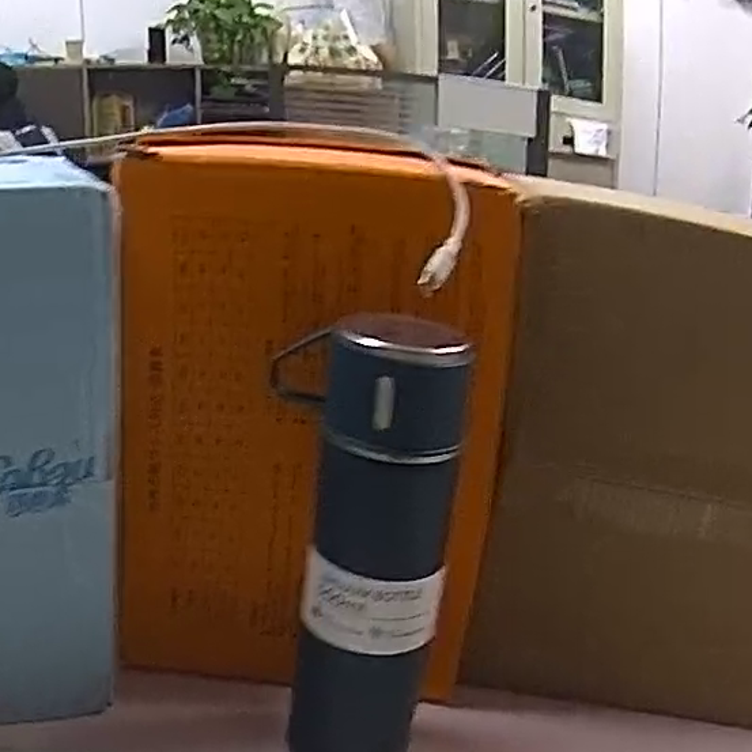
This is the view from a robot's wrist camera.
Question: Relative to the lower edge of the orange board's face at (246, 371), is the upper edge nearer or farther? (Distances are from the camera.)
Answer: Nearer

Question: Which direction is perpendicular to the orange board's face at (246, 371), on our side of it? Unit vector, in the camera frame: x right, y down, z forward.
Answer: [0.06, 0.27, -0.96]

